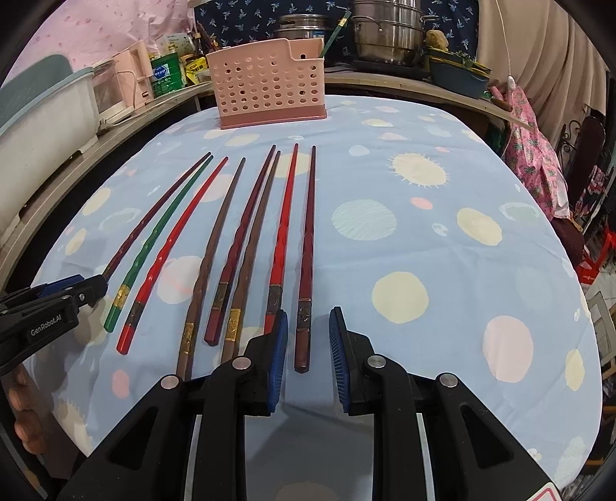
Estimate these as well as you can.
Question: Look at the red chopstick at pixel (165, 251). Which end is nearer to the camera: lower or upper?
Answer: Lower.

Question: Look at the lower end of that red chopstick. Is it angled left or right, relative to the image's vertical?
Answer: Left.

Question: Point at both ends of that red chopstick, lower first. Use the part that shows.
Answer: (120, 353) and (227, 157)

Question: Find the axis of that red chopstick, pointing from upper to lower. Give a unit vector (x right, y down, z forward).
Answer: x=-0.11, y=0.75, z=-0.65

